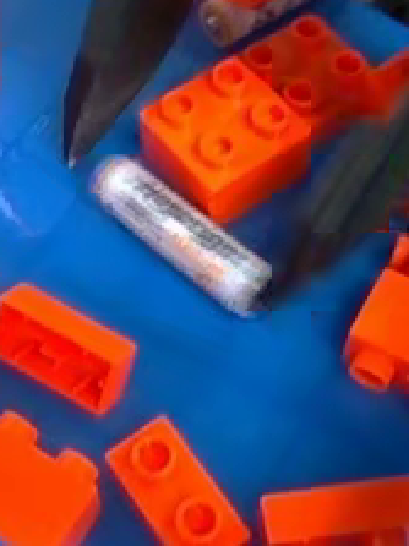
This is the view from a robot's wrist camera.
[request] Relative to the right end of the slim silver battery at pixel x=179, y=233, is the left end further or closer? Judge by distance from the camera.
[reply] Further.
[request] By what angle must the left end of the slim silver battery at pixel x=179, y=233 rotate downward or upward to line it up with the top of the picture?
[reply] Turn it 38° down.
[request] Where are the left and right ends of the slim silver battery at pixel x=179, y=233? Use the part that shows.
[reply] x=96, y=170 and x=262, y=298
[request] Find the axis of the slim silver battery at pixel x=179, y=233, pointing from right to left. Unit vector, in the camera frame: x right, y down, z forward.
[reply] [-0.74, -0.58, 0.35]
